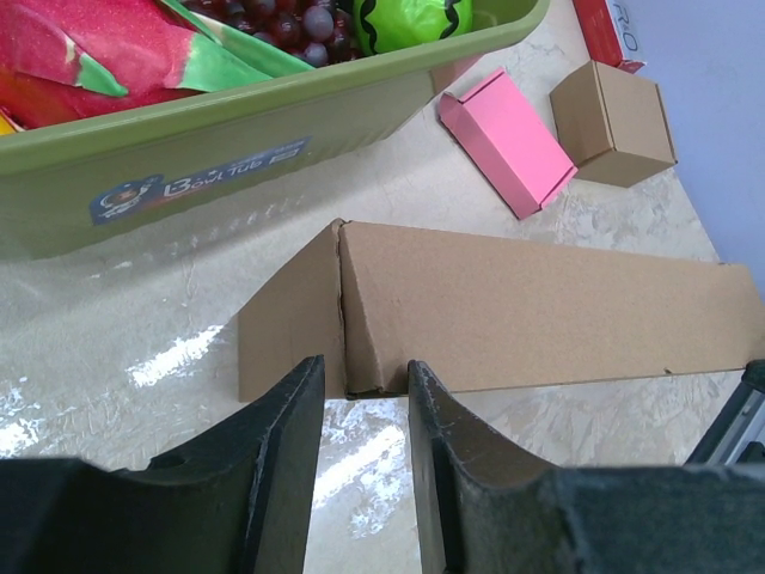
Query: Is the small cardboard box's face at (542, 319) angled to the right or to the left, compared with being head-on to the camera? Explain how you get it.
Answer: Normal (right, down, forward): (0.43, -0.34, -0.84)
Result: right
